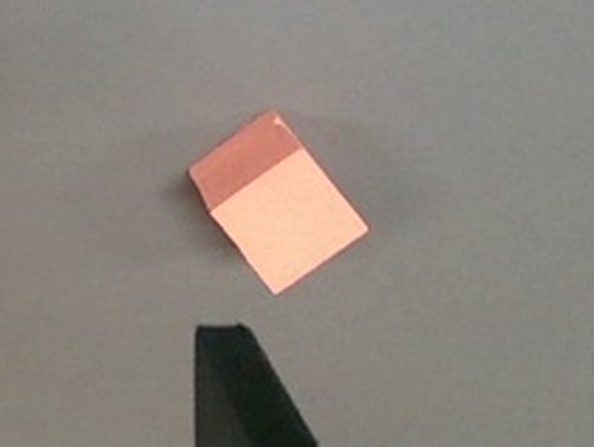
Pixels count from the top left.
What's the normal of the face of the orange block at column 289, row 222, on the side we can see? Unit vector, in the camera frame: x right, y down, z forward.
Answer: x=0.23, y=0.40, z=-0.89
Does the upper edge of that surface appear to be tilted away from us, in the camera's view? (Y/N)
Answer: N
